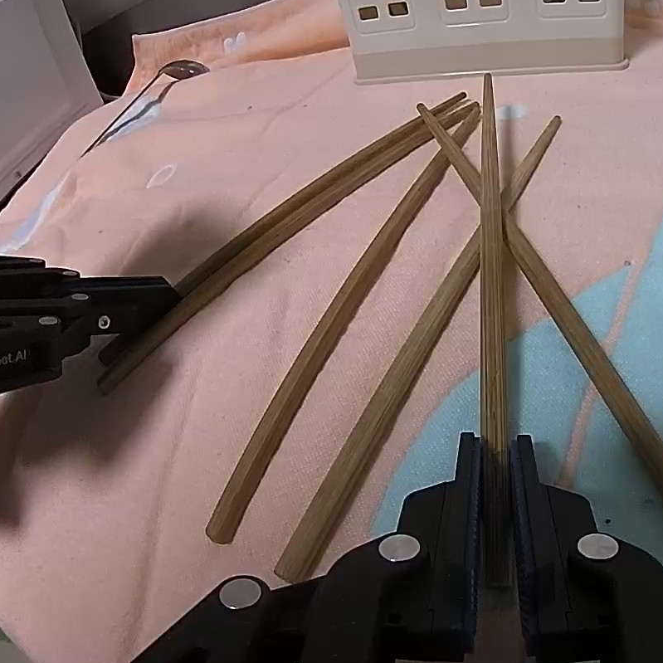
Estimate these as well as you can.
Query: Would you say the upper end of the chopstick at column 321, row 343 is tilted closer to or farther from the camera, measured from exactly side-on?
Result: Farther.
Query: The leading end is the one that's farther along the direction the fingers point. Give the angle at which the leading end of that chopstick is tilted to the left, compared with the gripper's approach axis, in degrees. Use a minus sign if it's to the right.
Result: -20
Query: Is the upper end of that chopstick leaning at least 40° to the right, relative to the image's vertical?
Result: No.
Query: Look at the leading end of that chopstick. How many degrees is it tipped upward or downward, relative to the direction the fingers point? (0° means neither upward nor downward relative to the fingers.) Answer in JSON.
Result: {"direction": "up", "degrees": 35}
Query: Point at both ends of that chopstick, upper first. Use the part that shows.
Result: column 445, row 153 and column 213, row 541
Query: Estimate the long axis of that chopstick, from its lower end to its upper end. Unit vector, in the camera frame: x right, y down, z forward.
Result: (0.46, -0.74, 0.49)
